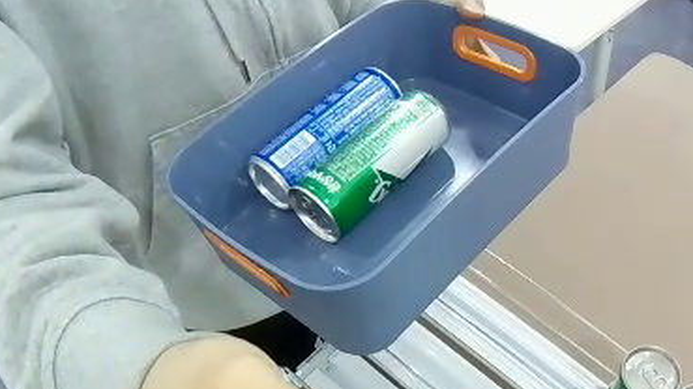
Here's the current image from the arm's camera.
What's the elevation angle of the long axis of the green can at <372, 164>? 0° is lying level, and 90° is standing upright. 1°
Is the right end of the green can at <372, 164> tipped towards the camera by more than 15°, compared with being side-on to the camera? no
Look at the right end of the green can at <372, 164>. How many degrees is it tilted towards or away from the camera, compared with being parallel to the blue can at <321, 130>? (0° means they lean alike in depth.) 0°
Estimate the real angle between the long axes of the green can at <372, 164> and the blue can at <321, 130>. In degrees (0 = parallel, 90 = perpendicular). 1°
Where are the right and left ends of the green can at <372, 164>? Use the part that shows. <440, 106> and <305, 224>
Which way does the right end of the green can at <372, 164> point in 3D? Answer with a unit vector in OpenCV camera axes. [0.68, -0.62, 0.38]
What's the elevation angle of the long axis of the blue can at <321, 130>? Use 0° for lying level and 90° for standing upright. 1°
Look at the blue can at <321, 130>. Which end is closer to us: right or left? the left end
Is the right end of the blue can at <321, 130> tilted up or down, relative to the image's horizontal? up
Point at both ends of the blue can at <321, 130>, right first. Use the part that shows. <390, 76> and <254, 186>
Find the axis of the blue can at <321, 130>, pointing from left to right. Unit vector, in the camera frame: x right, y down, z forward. [0.69, -0.62, 0.39]
